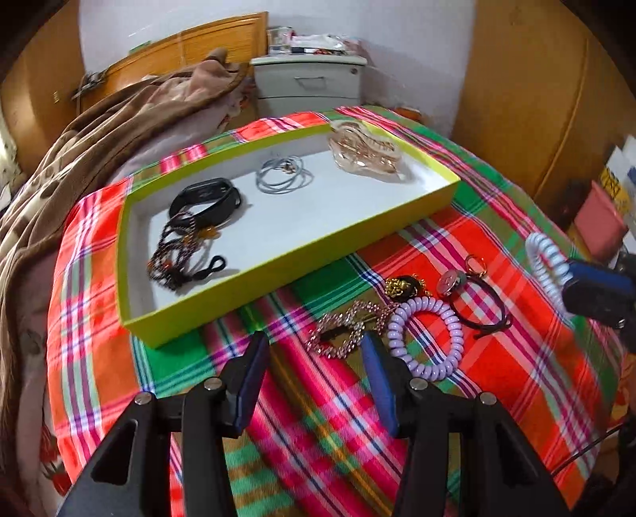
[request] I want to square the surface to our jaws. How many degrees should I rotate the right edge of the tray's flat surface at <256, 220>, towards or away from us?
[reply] 0 deg.
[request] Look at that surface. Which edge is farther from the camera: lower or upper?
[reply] Upper.
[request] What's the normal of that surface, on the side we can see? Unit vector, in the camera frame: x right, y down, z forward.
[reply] x=0.03, y=-0.62, z=-0.79
